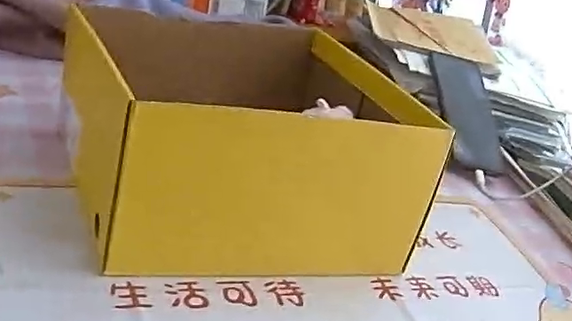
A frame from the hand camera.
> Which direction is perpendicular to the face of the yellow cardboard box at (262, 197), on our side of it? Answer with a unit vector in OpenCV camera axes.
[0.40, 0.49, -0.78]
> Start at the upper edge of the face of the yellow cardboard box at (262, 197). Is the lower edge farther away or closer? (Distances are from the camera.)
Farther away
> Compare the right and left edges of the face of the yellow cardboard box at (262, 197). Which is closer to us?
Left
